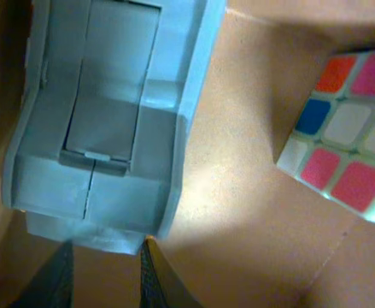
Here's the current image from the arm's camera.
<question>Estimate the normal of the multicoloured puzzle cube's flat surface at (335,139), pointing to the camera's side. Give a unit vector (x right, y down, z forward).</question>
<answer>(-0.91, -0.27, -0.32)</answer>
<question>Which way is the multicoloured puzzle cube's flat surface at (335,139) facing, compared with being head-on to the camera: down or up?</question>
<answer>Up</answer>
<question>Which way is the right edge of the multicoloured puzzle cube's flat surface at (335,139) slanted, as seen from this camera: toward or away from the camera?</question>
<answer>Toward</answer>
